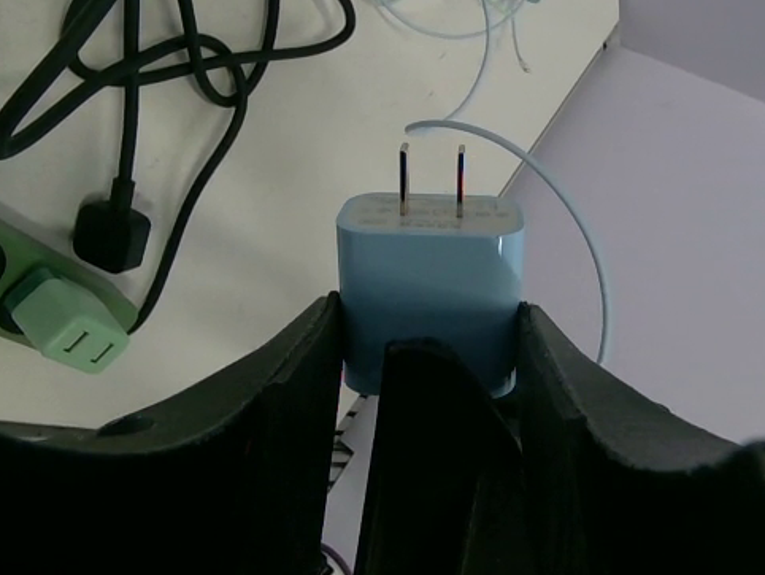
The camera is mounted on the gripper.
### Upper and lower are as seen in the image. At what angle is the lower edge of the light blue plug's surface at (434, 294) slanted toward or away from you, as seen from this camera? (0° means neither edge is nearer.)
28° away from me

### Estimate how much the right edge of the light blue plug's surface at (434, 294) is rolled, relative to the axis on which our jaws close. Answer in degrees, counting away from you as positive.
1

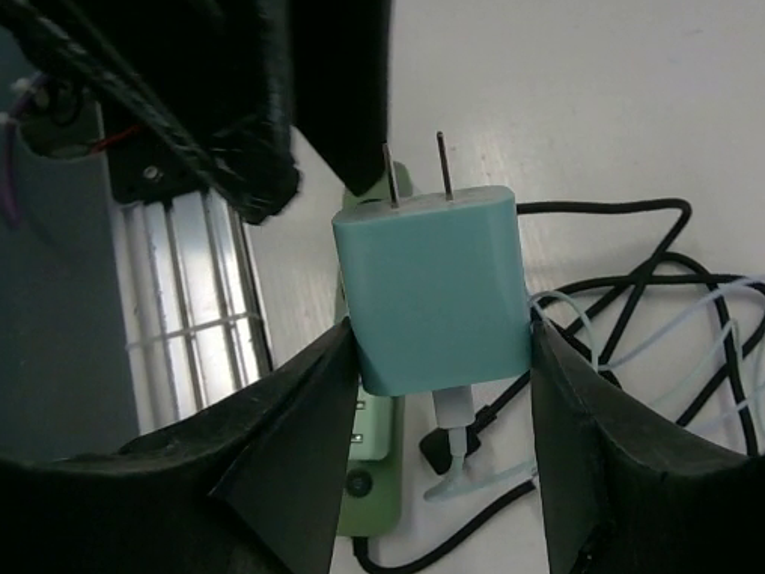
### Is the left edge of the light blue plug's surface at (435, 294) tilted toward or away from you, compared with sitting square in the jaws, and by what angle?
4° toward me

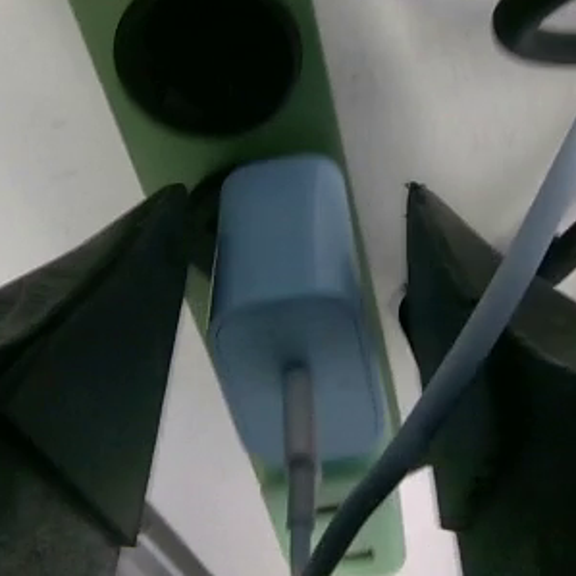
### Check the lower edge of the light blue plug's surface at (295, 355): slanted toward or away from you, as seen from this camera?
away from me

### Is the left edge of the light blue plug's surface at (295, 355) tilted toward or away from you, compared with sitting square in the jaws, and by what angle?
8° toward me

